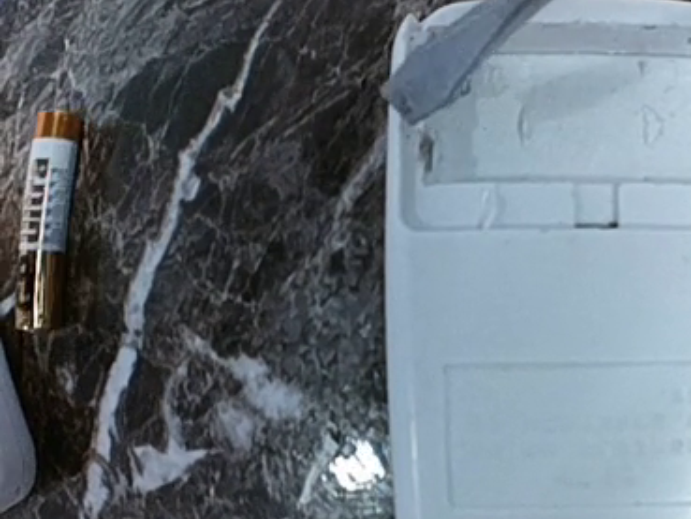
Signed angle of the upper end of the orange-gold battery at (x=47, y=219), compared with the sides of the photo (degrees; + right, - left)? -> 6
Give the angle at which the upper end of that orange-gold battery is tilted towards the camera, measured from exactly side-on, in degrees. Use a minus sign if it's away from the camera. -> -9
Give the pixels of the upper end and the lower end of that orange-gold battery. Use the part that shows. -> (x=63, y=111) and (x=40, y=329)
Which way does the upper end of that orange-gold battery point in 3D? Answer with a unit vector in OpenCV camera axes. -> (0.04, -0.99, 0.12)
